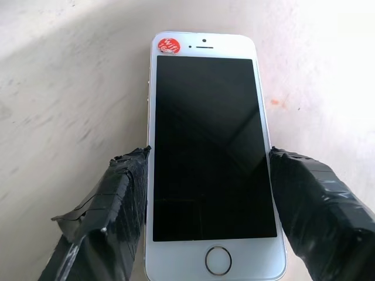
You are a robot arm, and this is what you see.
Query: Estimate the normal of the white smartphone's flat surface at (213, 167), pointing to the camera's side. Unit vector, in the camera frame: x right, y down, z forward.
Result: (0.09, -0.37, -0.92)
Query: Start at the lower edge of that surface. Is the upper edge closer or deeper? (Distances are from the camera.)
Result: Deeper
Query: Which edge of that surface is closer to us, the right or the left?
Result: Left
